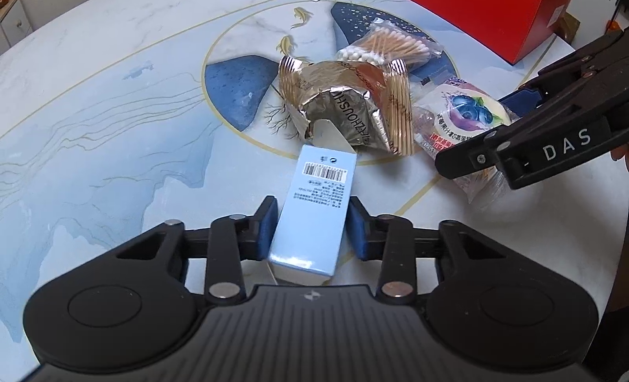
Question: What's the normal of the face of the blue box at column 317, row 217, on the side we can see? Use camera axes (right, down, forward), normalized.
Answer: (0.02, -0.52, -0.86)

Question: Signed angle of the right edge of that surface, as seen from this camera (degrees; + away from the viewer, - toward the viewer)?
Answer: 2

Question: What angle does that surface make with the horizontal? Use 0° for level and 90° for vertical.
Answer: 3 degrees

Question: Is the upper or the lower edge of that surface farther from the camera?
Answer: the upper edge

